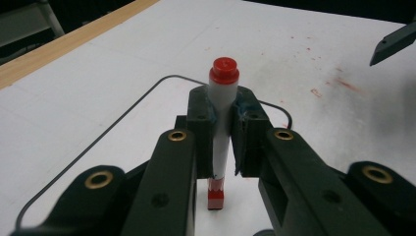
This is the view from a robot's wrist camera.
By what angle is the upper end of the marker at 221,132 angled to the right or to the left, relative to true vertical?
0°.
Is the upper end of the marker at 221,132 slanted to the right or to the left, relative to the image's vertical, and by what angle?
3° right.
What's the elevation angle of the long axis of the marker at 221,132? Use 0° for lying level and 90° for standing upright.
73°.
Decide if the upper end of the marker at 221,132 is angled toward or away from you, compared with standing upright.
Away.
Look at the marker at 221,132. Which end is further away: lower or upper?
Lower.
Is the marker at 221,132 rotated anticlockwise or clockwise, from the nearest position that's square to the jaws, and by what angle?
1° clockwise.
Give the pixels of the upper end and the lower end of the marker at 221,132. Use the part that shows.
225,57 and 216,209
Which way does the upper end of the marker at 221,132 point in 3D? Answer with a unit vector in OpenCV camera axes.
x=0.02, y=-0.87, z=-0.50
